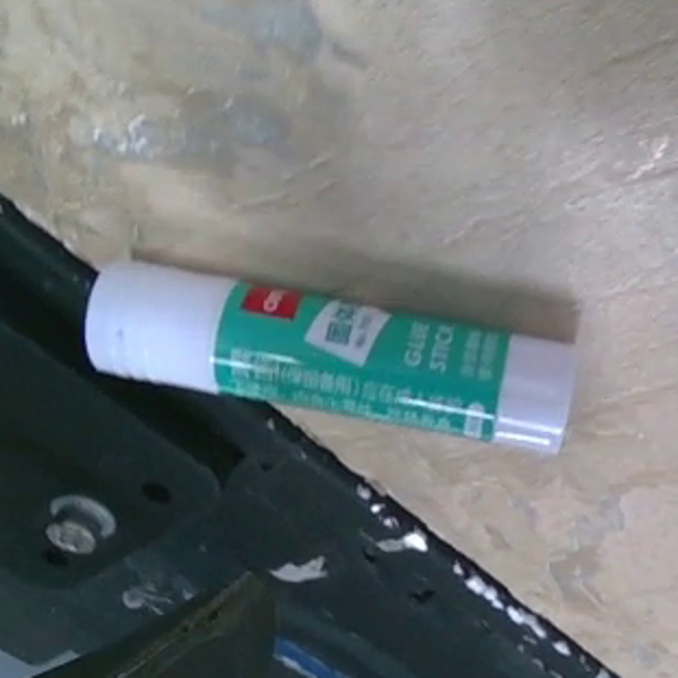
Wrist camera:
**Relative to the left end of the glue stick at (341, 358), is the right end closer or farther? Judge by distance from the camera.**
closer

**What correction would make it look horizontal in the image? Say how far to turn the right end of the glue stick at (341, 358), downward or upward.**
turn it 11° up

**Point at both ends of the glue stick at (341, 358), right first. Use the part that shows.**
(569, 404) and (88, 306)

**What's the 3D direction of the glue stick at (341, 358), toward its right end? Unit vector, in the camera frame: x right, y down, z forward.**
x=0.96, y=0.19, z=-0.19

